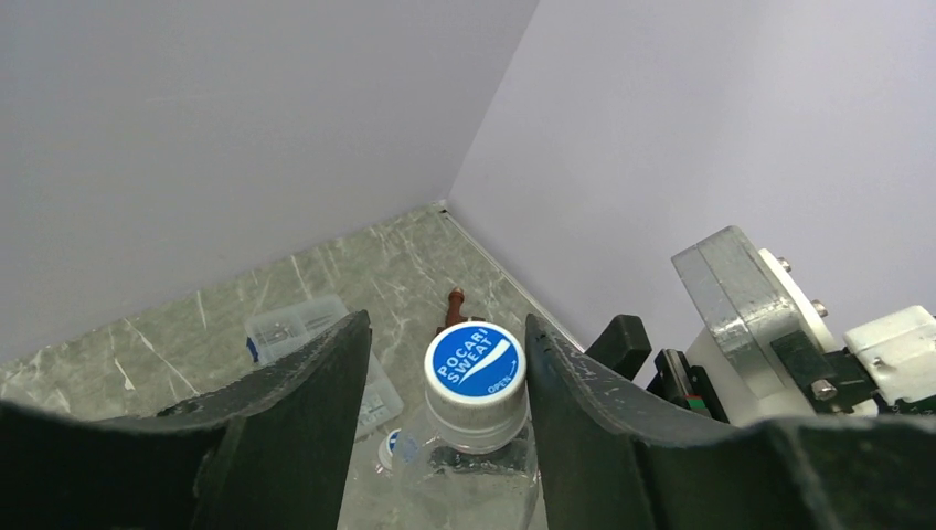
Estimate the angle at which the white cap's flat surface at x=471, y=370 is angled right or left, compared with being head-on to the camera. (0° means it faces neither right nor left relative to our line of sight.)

left by 3 degrees

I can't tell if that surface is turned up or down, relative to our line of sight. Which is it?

up

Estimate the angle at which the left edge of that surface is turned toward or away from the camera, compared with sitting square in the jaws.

away by 4 degrees

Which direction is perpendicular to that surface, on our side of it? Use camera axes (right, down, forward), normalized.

[-0.06, -0.66, -0.75]

